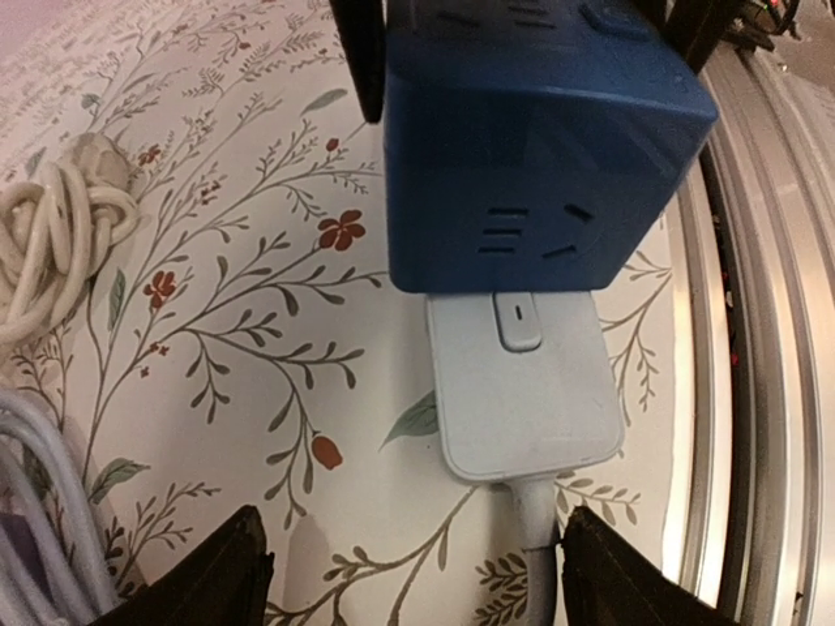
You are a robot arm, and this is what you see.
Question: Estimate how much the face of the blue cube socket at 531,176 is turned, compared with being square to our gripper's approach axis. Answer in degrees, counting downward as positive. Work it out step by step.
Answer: Normal (right, down, forward): [0.02, 0.88, -0.48]
Fingers: [0.00, -0.43, 0.90]
Result: 36

